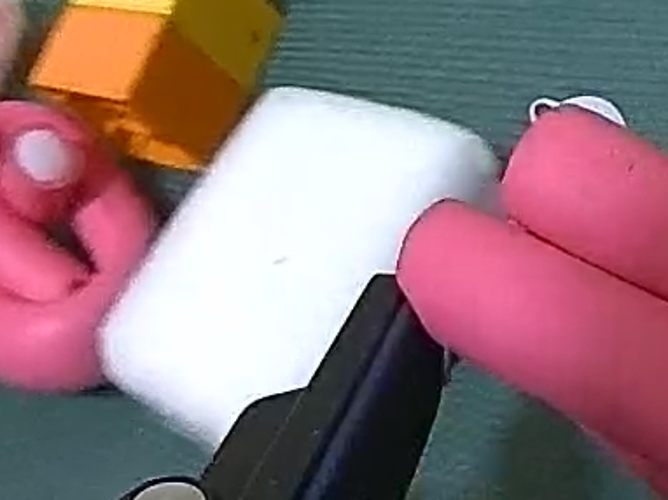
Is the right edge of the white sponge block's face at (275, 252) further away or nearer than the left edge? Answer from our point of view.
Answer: nearer
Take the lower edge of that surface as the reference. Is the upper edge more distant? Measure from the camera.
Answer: yes
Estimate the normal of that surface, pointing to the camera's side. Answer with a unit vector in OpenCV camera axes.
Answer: x=-0.44, y=-0.50, z=-0.75
